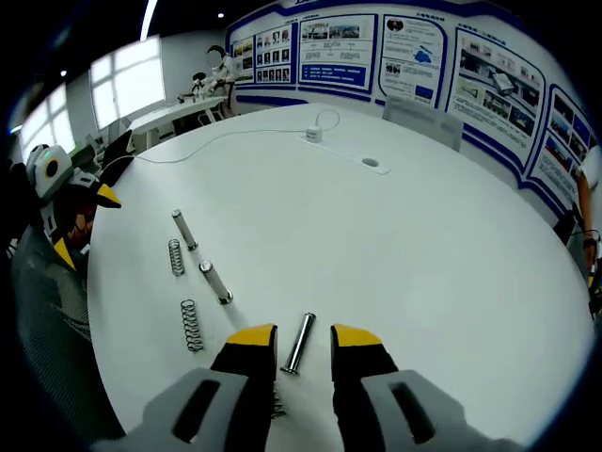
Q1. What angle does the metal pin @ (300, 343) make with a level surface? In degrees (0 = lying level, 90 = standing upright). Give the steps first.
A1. Ends: upper (310, 313); lower (288, 373)
Axis, lower to upper (right, down, forward): x=0.31, y=-0.60, z=0.74
Up: x=0.02, y=-0.72, z=-0.69
Result: 4 degrees

